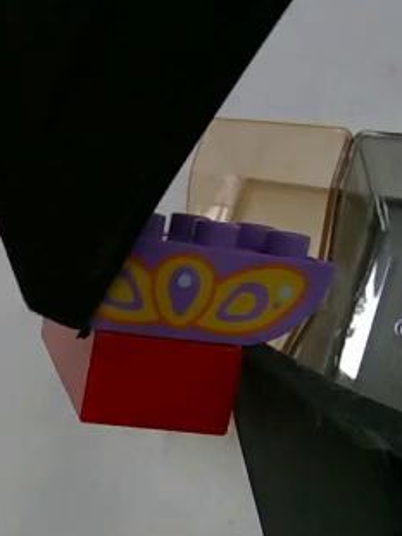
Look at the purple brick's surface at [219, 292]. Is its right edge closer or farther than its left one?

farther

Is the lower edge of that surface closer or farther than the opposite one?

farther

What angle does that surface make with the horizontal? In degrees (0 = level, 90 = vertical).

63°

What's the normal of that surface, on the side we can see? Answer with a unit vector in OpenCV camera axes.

(0.30, 0.49, -0.82)

